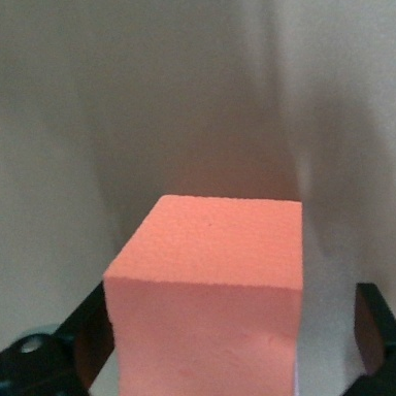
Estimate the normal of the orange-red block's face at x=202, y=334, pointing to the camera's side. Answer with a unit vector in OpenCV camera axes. (-0.22, 0.40, -0.89)
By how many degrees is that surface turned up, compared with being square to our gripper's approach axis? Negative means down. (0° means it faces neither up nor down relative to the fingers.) -12
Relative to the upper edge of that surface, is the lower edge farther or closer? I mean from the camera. Farther.
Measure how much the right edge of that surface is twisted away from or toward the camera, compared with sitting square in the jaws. Toward by 4°.
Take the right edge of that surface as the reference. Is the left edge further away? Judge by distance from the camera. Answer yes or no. Yes.
